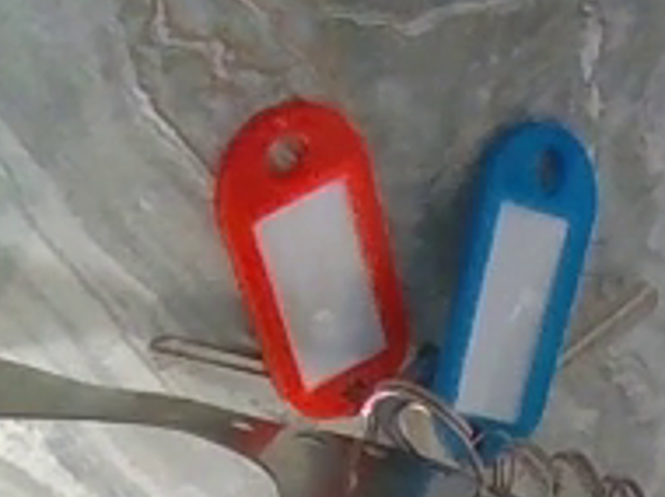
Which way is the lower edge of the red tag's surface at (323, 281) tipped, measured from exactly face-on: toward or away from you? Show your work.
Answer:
Normal (right, down, forward): [0.45, 0.46, -0.77]
Result: away
